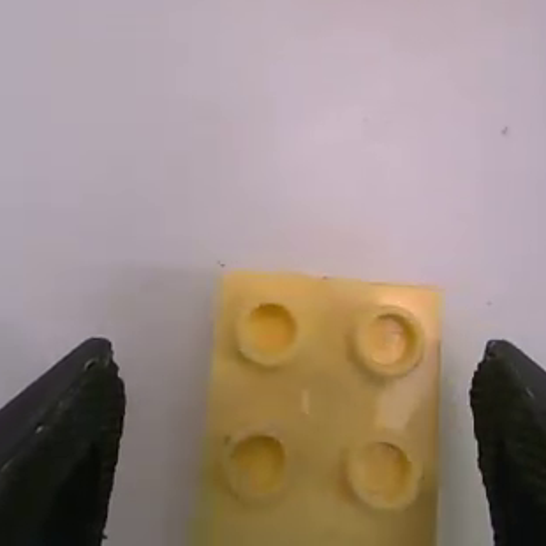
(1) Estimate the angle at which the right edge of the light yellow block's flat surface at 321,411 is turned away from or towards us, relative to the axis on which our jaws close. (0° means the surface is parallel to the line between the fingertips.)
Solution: away by 1 degree
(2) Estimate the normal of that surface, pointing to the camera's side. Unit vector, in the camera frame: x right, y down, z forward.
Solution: [-0.01, -0.05, -1.00]
